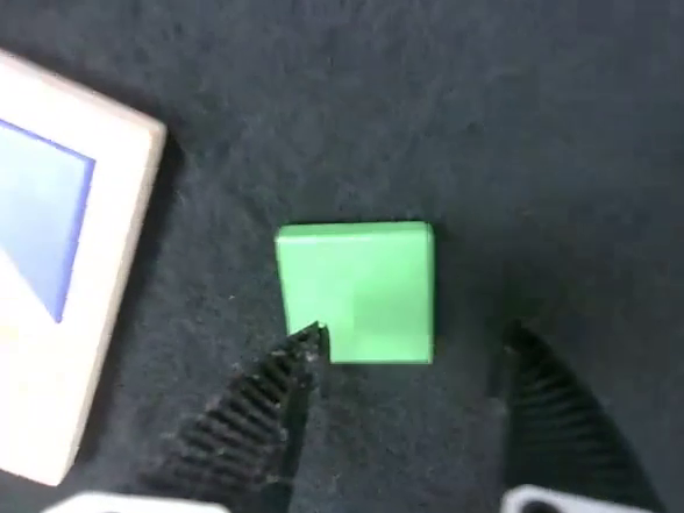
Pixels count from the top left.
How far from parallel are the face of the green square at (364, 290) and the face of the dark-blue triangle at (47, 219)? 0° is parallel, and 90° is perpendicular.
3°

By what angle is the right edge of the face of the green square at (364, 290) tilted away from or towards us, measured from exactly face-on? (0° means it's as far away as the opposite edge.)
4° towards

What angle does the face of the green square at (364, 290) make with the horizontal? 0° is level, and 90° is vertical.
3°

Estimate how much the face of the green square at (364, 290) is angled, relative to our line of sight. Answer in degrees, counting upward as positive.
-29

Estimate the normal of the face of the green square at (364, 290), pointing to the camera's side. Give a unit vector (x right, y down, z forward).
x=-0.10, y=0.42, z=-0.90

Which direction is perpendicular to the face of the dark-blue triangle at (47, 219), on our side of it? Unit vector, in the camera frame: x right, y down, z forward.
x=-0.07, y=0.45, z=-0.89

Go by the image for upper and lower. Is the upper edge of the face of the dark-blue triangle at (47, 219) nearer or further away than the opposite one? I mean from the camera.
Nearer

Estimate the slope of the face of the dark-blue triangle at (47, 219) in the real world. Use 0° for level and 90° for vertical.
1°

